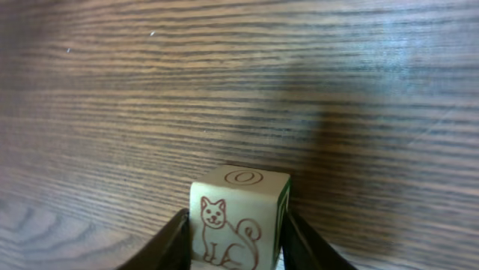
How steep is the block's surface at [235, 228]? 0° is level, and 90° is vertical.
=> 6°.
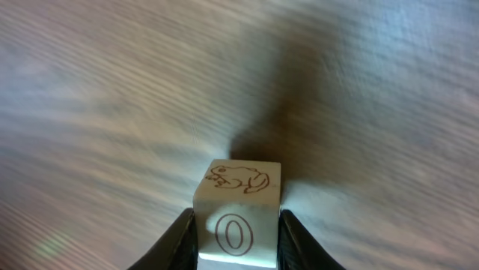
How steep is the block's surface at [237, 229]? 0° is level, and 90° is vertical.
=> 10°.
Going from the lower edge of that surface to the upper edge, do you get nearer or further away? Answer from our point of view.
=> Nearer.
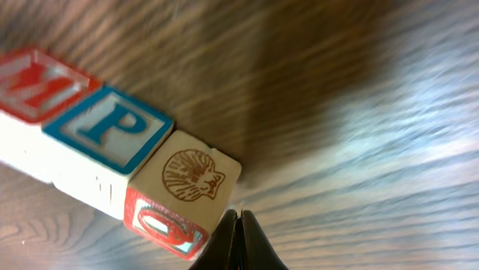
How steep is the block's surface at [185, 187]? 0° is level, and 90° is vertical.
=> 82°.
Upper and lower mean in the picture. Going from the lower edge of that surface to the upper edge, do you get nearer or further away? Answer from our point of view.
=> Further away.
